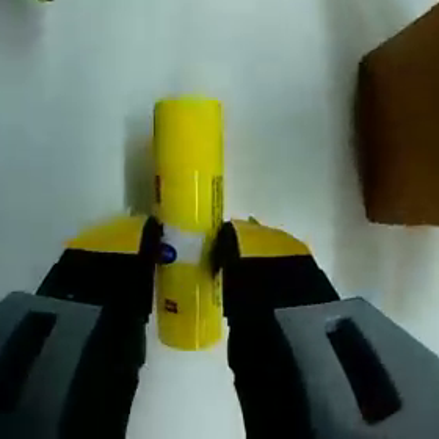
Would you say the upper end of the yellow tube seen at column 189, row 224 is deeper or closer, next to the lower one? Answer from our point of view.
closer
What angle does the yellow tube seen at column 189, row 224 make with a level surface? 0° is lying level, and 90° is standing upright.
6 degrees
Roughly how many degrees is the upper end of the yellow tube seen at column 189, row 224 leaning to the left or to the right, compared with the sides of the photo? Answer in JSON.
{"direction": "none", "degrees": 0}
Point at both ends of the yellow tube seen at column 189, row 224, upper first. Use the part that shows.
column 189, row 97 and column 188, row 349
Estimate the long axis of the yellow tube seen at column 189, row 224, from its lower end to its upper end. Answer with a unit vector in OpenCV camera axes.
x=0.00, y=-0.98, z=-0.21
